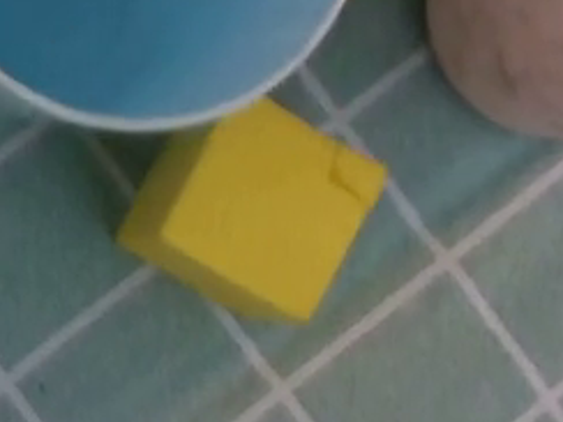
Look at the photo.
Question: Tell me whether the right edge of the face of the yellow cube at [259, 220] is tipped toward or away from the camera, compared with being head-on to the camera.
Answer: away from the camera

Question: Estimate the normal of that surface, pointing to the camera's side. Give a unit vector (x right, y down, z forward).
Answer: (0.35, -0.04, -0.94)

